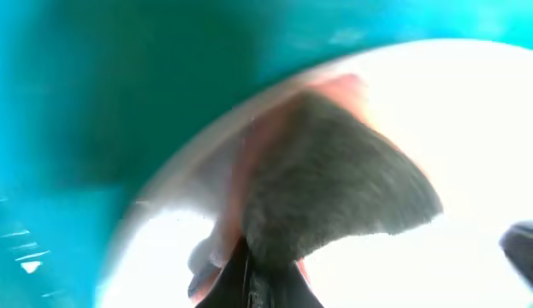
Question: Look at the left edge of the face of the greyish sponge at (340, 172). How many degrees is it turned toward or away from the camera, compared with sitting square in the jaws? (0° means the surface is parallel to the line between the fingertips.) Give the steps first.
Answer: Normal (right, down, forward): (0.25, 0.25, -0.93)
Line between the fingertips: (1.00, 0.01, 0.02)
Result: toward by 14°

